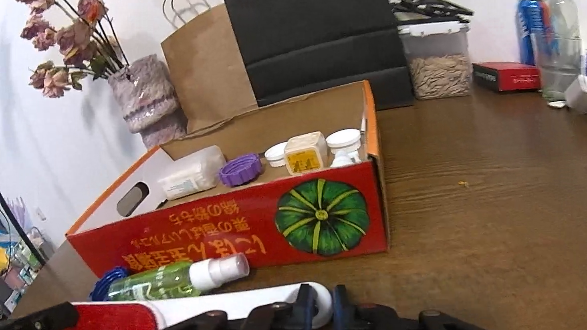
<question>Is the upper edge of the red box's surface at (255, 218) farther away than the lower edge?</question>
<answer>No</answer>
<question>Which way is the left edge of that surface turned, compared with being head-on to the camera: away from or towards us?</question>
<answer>Away</answer>
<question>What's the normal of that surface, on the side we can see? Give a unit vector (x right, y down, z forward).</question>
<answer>(-0.17, 0.47, -0.87)</answer>
